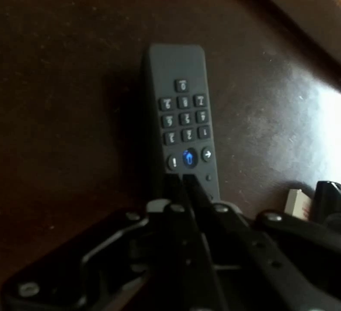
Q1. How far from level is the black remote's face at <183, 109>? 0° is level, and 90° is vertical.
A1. 6°

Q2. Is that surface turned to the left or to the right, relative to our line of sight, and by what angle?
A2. 35° to the right

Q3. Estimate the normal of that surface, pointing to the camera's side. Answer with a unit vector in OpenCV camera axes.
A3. [0.53, -0.06, -0.85]

